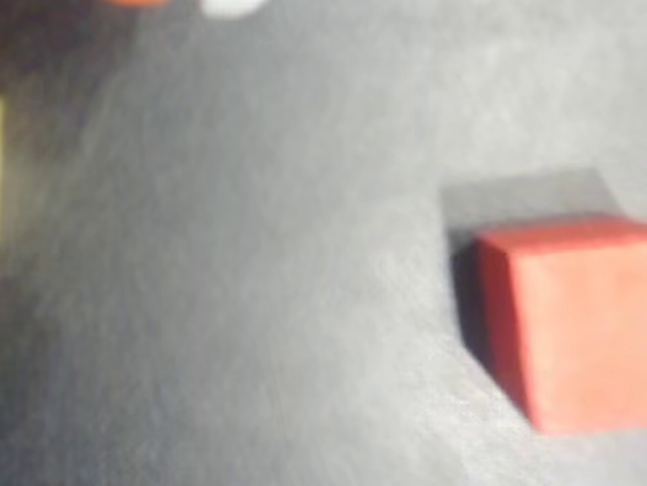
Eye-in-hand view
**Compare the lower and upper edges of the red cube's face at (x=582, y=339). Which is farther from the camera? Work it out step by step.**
Normal (right, down, forward): [0.02, 0.10, -0.99]
Result: the lower edge

